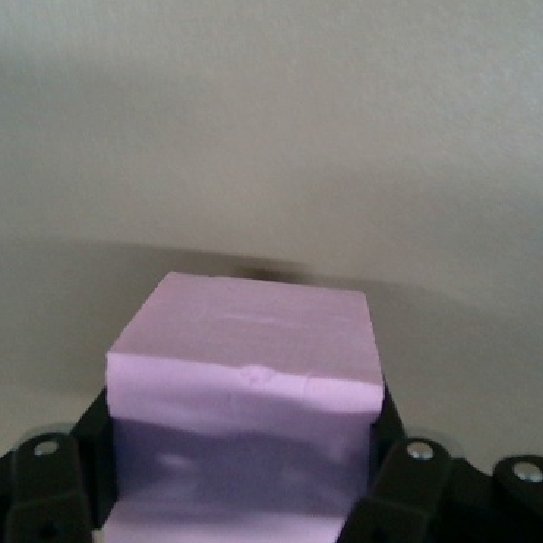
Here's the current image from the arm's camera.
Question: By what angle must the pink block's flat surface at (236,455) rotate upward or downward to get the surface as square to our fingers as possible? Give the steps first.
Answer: Normal (right, down, forward): x=-0.07, y=0.30, z=-0.95
Fingers: x=0.03, y=-0.21, z=0.98
Result: Turn it 5° upward.

